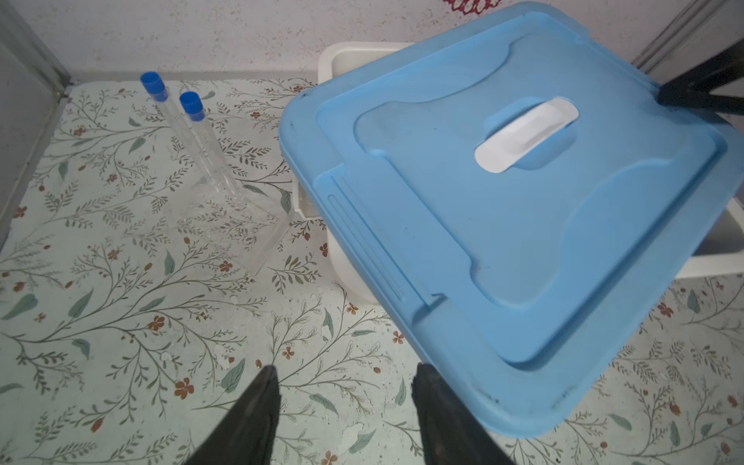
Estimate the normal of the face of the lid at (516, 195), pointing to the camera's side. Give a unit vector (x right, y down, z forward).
[0.15, -0.43, -0.89]
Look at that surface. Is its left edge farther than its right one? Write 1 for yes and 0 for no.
0
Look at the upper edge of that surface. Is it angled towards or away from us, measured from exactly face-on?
Away.
